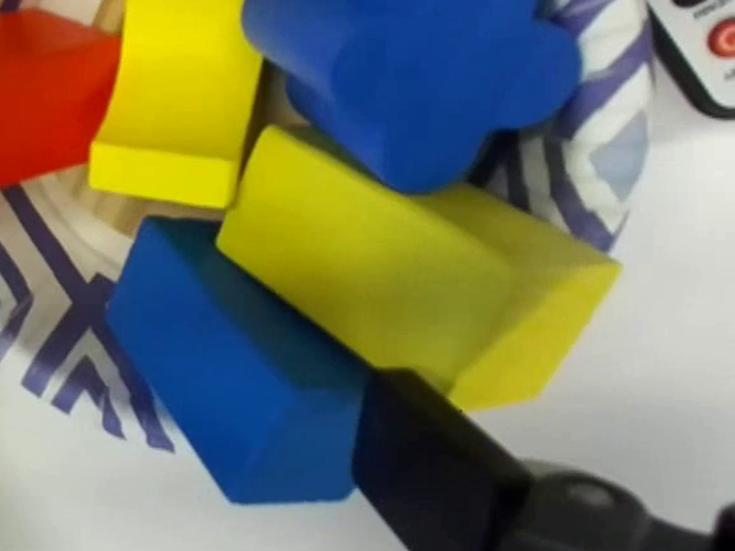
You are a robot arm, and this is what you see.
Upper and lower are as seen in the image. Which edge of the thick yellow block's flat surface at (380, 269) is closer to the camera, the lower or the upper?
the upper edge
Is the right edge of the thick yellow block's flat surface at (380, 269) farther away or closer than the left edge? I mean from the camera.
closer
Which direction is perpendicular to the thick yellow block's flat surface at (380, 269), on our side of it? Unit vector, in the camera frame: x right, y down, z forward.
(-0.59, 0.15, -0.80)
